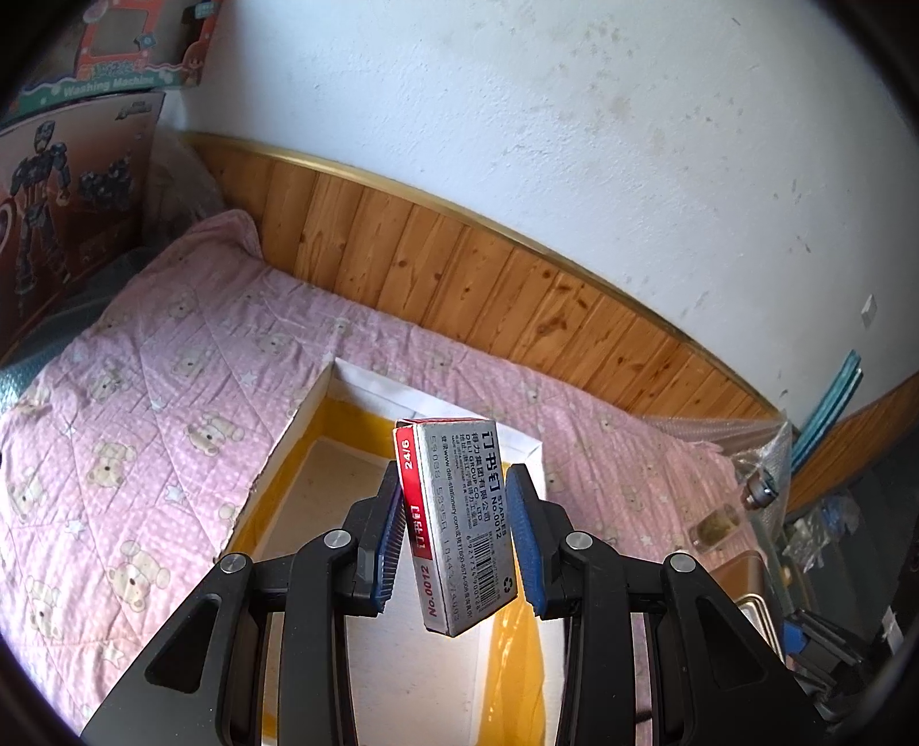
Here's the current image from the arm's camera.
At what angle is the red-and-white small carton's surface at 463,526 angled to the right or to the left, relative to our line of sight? 42° to the right.
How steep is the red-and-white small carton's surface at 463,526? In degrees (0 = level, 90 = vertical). 33°.
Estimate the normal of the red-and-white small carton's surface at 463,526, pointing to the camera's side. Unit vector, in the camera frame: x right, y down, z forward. x=0.66, y=-0.26, z=-0.70
